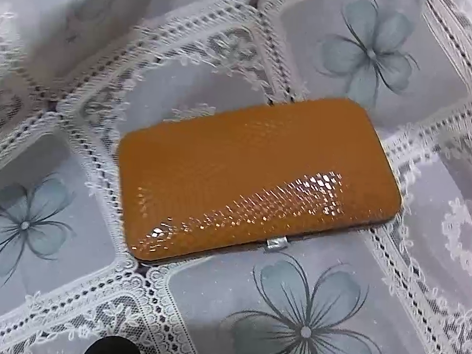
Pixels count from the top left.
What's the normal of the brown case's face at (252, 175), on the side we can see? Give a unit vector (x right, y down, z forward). x=0.03, y=-0.34, z=-0.94
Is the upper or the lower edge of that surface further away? Upper.
